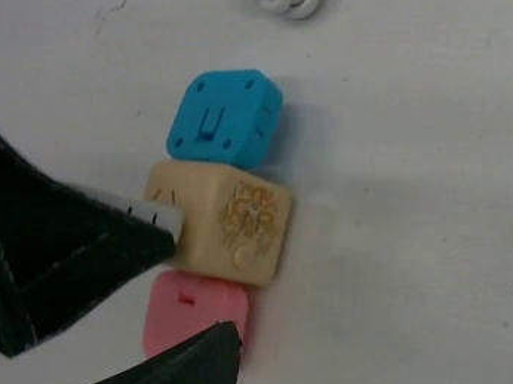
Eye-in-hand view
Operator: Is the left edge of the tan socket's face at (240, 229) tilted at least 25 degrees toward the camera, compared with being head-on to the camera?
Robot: yes
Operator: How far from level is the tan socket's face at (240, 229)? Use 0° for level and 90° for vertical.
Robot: 82 degrees
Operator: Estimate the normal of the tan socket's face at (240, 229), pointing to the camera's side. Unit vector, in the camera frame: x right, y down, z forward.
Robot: (0.70, 0.06, -0.71)
